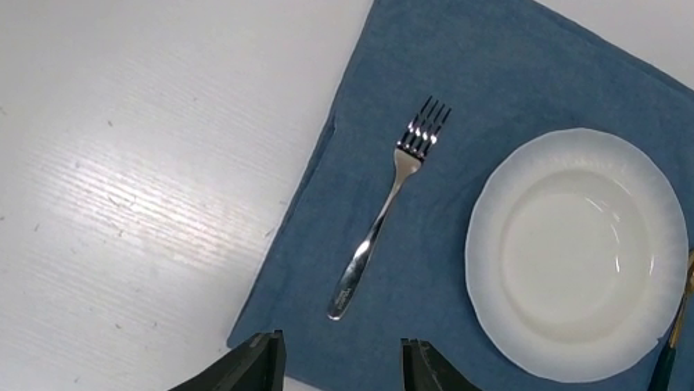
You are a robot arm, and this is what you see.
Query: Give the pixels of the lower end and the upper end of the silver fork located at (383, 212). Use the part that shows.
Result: (331, 318) and (438, 100)
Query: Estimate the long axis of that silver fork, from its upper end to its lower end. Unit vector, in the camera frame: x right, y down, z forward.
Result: [-0.44, 0.88, -0.19]
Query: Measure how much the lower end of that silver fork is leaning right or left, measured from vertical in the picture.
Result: 26° left
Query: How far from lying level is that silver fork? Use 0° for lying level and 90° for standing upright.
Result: 0°
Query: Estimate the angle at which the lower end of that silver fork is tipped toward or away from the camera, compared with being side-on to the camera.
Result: 12° toward
